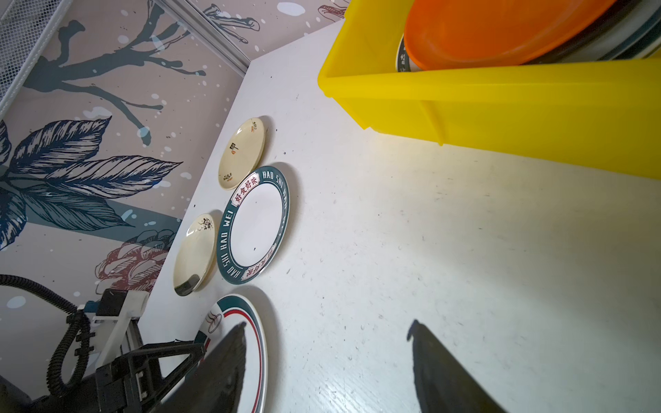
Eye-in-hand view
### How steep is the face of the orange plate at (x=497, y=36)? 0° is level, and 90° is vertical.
2 degrees

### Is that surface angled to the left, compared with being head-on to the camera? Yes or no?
Yes

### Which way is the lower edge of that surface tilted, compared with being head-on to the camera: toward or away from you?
Toward

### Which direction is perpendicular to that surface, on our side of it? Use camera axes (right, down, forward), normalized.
(-0.59, -0.37, -0.72)

